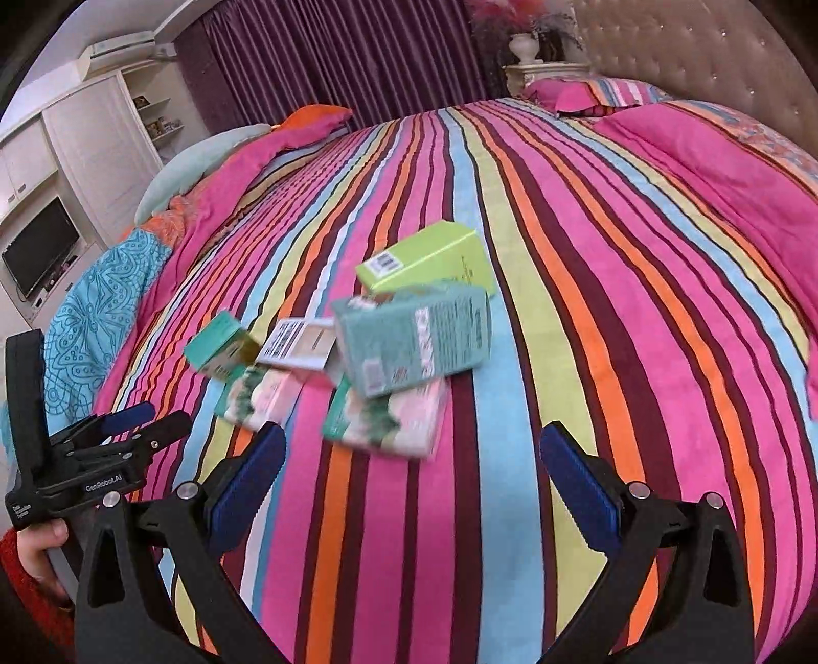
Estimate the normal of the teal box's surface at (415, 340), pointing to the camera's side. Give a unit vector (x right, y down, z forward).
[0.30, 0.18, -0.94]
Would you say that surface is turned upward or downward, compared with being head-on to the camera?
down
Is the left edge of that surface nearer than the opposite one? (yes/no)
yes
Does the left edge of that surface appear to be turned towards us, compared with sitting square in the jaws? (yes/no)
yes
